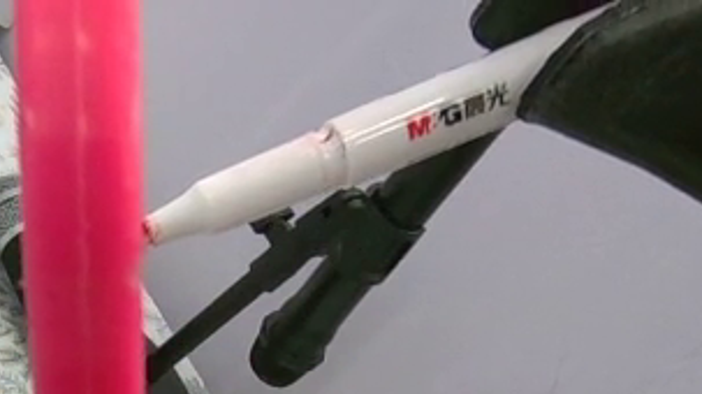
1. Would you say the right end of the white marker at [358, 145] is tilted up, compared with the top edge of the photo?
yep
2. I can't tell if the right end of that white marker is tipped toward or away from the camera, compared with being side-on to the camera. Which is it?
away from the camera
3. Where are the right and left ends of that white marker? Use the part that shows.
[609, 37] and [147, 237]
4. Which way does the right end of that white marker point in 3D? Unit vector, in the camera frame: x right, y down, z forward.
[0.90, -0.34, 0.27]
